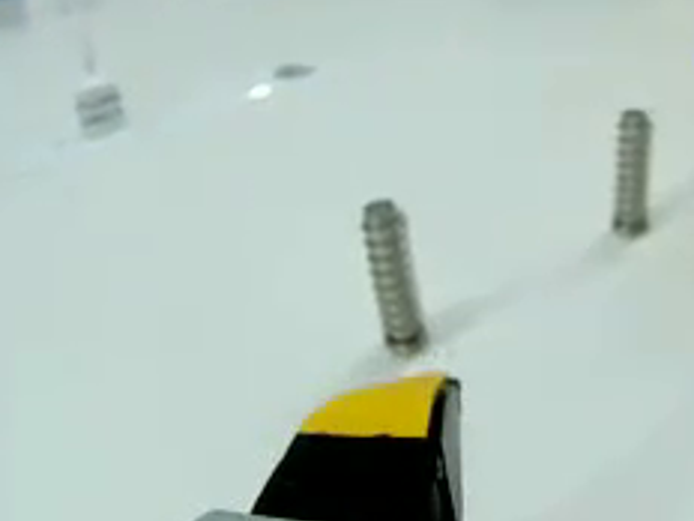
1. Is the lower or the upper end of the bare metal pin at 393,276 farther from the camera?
the lower end
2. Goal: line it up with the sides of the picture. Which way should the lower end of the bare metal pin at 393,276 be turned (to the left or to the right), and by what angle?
turn it 10 degrees to the left
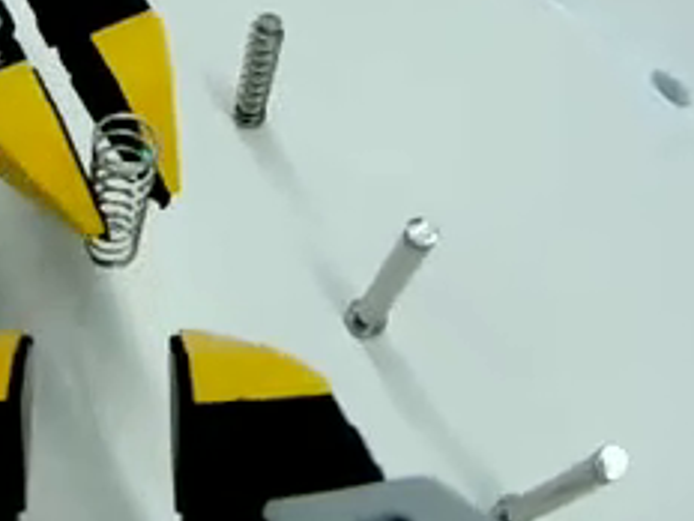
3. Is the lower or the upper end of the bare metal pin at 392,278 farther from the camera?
the lower end
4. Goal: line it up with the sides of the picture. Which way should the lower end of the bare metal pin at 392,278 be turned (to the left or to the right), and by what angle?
turn it 33 degrees to the right
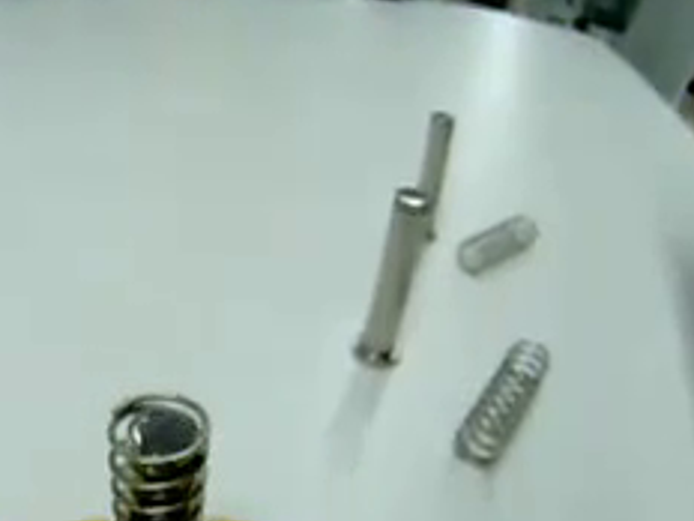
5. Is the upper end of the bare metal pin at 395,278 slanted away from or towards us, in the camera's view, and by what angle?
30 degrees towards us
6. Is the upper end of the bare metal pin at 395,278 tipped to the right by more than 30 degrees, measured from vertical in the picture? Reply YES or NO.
NO
